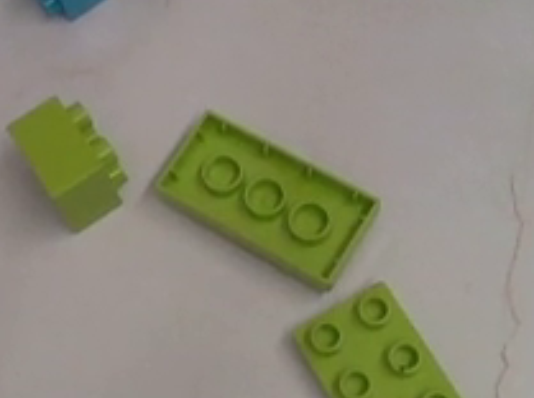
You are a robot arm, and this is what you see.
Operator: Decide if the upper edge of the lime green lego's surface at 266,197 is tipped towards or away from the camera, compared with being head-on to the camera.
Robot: away
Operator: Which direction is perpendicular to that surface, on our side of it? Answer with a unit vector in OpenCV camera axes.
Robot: [-0.08, -0.34, -0.94]
